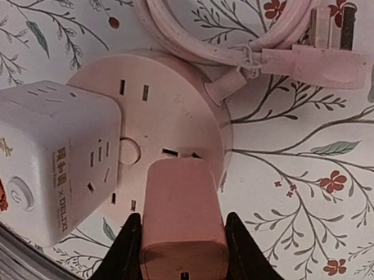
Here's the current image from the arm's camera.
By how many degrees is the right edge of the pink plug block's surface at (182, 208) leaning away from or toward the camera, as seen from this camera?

Away by 3°

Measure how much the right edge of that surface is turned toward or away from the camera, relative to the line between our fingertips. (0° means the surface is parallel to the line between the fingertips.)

Away by 3°

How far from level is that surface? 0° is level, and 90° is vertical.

80°

